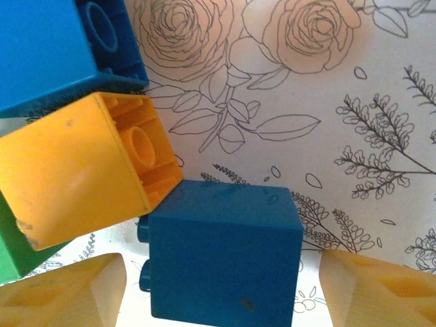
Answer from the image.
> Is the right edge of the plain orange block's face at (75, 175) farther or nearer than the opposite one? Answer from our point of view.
Nearer.
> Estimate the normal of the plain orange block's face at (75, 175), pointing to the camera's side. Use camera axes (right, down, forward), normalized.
[-0.13, 0.23, -0.97]
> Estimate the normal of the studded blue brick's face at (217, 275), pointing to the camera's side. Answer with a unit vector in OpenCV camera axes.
[-0.14, 0.22, -0.97]
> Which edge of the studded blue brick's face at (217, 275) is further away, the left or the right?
Left.
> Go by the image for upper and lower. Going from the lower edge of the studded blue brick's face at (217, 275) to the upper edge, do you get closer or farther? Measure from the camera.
Closer.
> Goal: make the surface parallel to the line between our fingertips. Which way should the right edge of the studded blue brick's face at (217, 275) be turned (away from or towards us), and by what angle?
Turn it 8° away from us.
